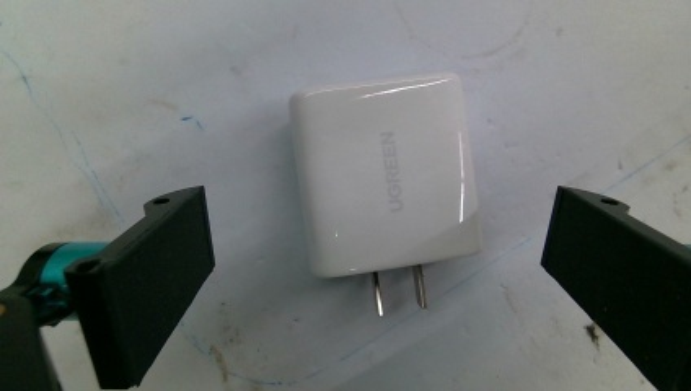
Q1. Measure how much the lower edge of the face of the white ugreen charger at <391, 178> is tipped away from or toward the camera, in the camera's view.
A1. 3° toward the camera

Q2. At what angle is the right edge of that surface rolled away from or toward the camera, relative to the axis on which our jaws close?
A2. 3° away from the camera

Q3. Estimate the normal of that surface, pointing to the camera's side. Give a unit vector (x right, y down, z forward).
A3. (0.06, 0.00, -1.00)

